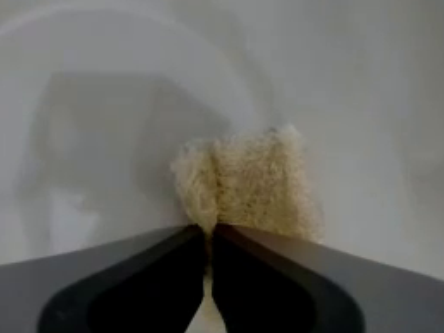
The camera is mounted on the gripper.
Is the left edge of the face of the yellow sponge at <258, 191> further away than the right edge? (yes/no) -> no
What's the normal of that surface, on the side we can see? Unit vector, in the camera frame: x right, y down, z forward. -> x=0.08, y=-0.01, z=-1.00
